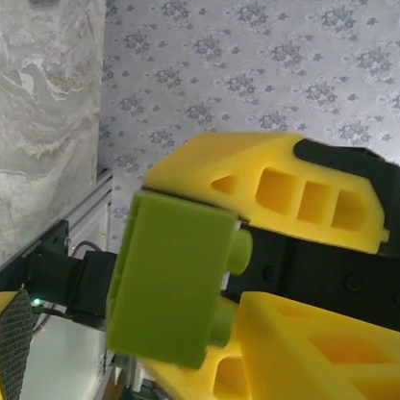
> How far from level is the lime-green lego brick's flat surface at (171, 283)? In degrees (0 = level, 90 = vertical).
76°.
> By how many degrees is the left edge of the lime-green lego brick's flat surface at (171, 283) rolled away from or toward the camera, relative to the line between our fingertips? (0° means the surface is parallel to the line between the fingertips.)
0°.
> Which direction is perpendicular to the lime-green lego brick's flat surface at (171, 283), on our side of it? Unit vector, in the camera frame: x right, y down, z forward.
[0.17, 0.04, -0.98]
